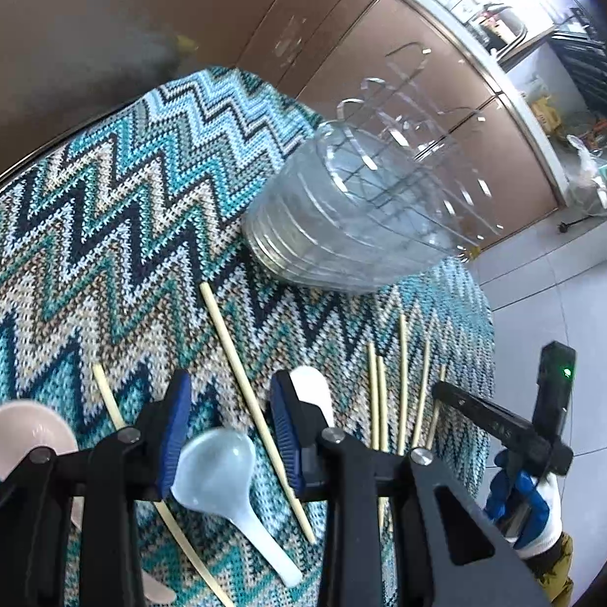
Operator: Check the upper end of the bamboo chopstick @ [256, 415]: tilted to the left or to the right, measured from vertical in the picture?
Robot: Left.
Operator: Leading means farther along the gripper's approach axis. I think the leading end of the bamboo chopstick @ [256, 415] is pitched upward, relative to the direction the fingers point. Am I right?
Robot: Yes.
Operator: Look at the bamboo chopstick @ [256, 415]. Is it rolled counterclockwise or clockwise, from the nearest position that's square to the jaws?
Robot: CCW.
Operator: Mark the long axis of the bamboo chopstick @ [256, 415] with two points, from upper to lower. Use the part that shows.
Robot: [203, 282] and [312, 543]
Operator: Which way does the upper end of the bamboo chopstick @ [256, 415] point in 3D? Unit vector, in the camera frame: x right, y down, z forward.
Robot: x=-0.40, y=-0.92, z=0.05
